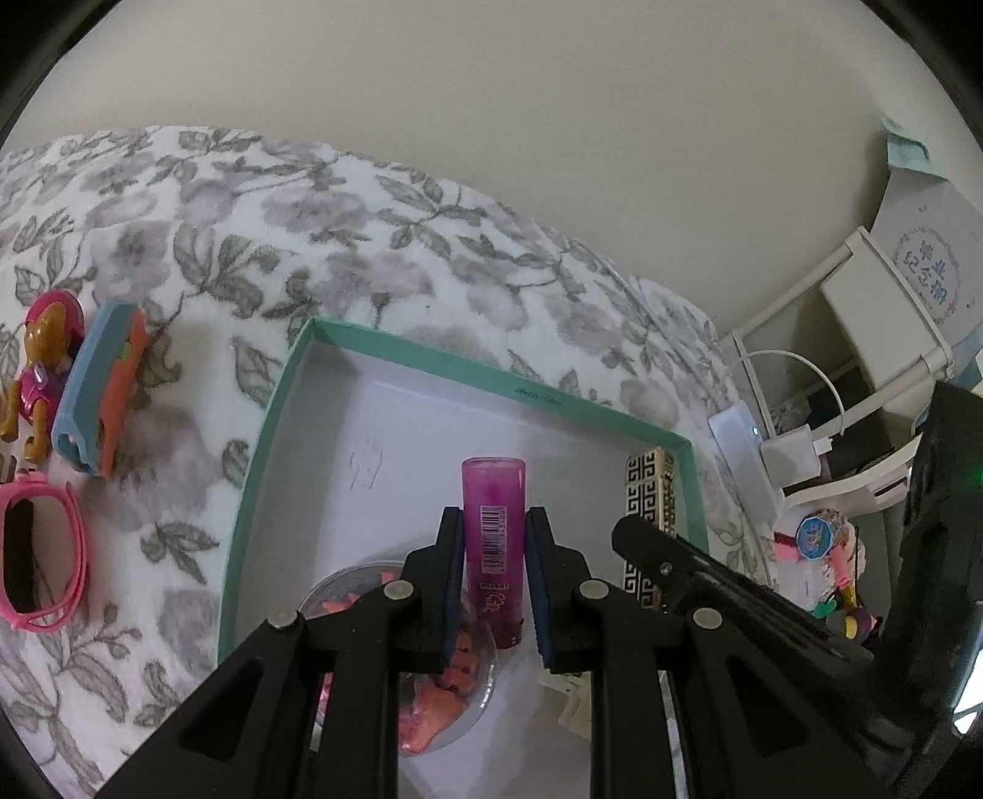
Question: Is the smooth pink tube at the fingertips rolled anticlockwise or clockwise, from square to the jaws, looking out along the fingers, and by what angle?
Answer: 4° anticlockwise.

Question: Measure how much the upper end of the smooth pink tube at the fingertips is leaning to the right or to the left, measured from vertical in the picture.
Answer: 3° left.

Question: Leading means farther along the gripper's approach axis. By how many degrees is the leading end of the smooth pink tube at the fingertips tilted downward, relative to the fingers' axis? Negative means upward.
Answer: -75

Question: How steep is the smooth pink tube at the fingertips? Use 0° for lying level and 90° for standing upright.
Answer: 24°.

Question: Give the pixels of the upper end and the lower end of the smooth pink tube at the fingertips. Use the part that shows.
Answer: (491, 457) and (502, 648)

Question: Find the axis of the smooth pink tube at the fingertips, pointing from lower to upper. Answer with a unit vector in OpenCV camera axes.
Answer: [-0.05, -1.00, 0.05]

